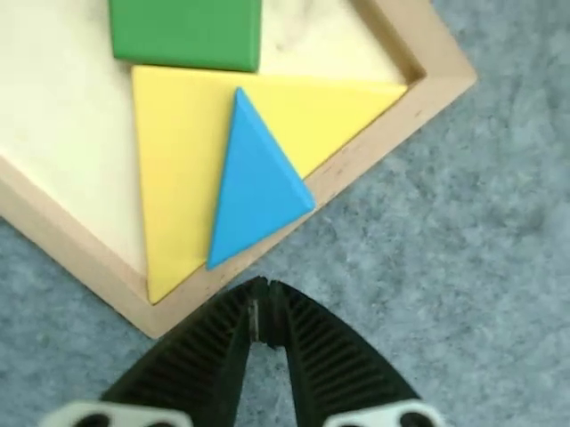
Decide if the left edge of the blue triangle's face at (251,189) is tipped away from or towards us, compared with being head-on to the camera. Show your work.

Normal (right, down, forward): x=-0.08, y=0.35, z=-0.93
Result: Away from us.

